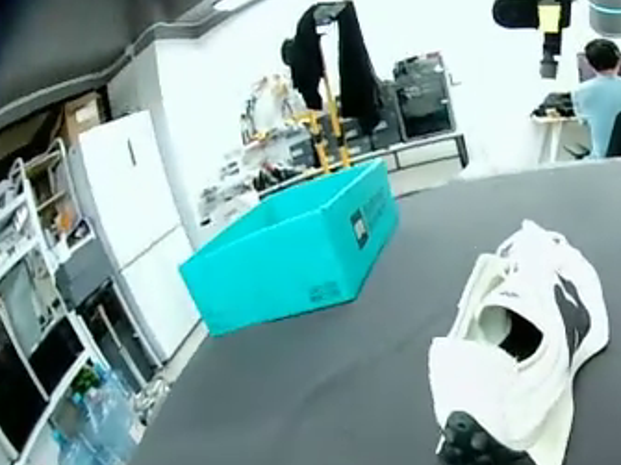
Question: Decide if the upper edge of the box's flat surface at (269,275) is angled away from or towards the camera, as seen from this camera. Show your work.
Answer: Normal (right, down, forward): x=-0.36, y=0.36, z=-0.86
Result: Towards the camera.

